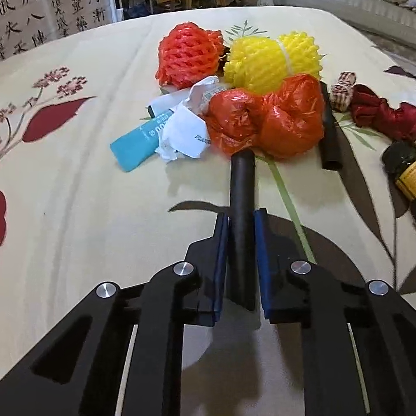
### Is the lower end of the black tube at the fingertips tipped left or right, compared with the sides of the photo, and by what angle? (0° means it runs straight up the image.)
Left by 2°.

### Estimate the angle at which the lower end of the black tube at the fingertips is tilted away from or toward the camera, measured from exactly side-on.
Toward by 25°.

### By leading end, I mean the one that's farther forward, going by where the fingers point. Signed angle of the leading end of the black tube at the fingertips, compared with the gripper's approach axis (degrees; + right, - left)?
2

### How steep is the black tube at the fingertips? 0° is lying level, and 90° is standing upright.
2°.

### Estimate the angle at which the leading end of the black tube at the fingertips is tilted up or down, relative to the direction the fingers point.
Up by 36°.

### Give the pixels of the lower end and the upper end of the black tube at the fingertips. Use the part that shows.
(x=239, y=310) and (x=244, y=149)

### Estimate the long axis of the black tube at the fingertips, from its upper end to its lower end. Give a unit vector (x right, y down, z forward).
x=-0.10, y=0.89, z=-0.45

